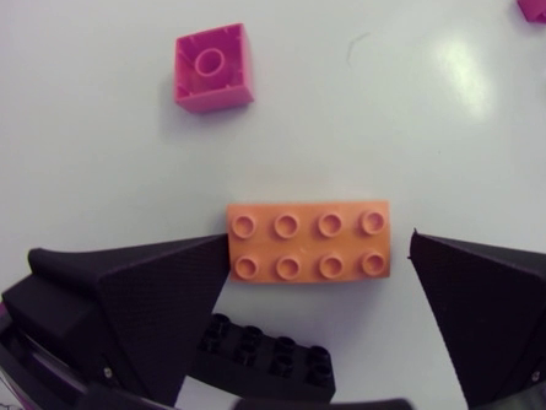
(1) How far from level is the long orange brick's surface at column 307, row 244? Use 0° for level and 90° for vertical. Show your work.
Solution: Normal (right, down, forward): [-0.15, 0.02, -0.99]
Up: [-0.13, 0.06, -0.99]
Result: 2°
